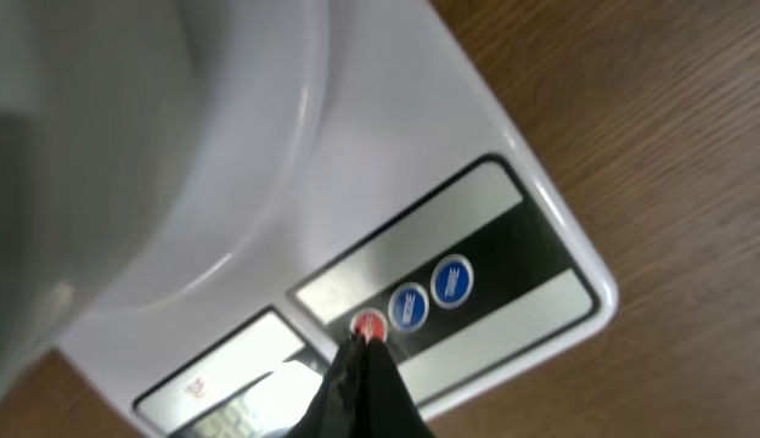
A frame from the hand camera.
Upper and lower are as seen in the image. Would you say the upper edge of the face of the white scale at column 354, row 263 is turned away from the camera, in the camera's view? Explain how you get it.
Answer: Normal (right, down, forward): x=-0.07, y=0.32, z=-0.94
Result: Nope
